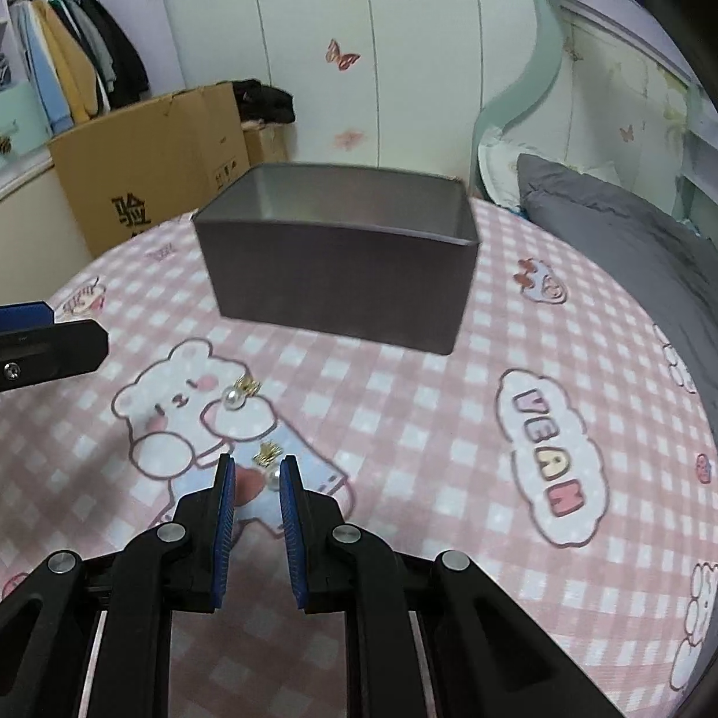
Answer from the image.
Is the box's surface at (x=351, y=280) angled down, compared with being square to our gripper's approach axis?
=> yep
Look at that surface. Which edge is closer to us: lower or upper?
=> the upper edge
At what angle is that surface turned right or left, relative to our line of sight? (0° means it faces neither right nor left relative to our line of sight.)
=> 13° left
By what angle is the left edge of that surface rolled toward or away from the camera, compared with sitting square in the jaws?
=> 22° away from the camera
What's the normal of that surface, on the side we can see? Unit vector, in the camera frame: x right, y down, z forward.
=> [-0.19, 0.71, -0.68]
